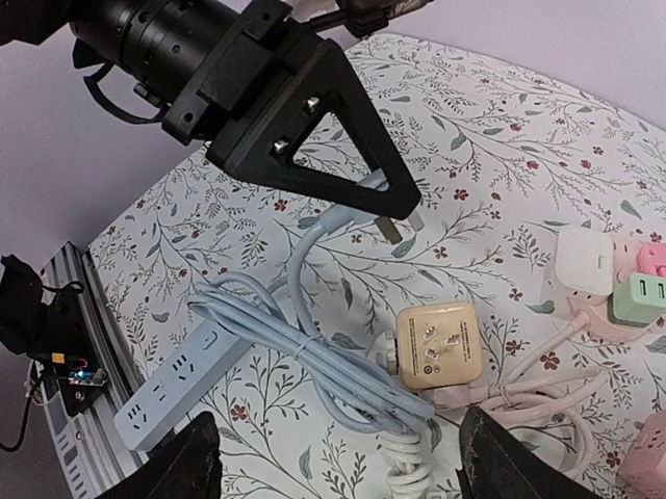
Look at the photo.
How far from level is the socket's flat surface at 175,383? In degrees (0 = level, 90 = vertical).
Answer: 1°
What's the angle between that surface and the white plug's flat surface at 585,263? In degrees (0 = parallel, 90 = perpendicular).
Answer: 1°
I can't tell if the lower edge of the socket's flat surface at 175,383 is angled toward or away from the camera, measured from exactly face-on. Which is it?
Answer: toward
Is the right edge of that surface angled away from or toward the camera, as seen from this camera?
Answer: toward
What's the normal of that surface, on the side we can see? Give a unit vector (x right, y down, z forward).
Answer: x=-0.20, y=-0.56, z=-0.80
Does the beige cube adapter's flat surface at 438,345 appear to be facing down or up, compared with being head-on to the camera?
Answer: up
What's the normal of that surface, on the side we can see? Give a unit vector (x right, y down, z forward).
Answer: x=-0.23, y=-0.41, z=-0.88
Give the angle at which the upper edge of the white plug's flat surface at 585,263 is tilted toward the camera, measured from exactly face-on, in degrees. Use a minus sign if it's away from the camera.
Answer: -35
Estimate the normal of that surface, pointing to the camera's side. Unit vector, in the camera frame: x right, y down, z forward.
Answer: x=-0.22, y=-0.57, z=-0.79
